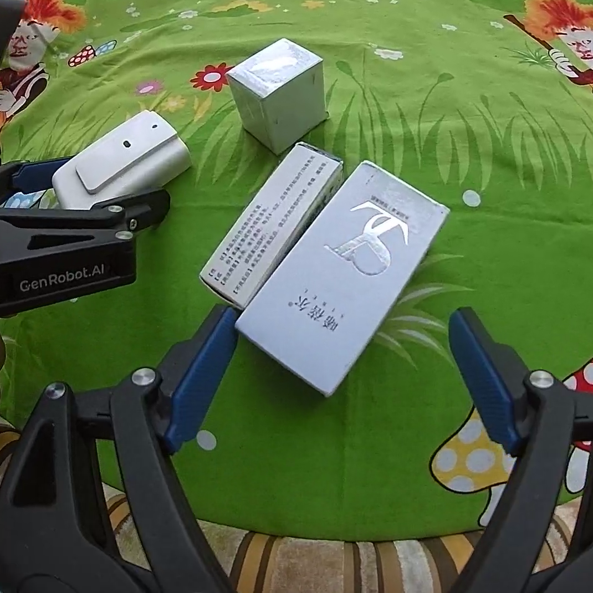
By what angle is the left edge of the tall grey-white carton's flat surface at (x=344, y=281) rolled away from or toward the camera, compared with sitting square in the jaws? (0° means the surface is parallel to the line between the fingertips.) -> 1 degree away
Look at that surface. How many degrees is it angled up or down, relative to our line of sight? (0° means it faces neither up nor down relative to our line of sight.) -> 14 degrees up
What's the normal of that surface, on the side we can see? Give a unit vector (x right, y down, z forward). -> [-0.14, -0.21, -0.97]
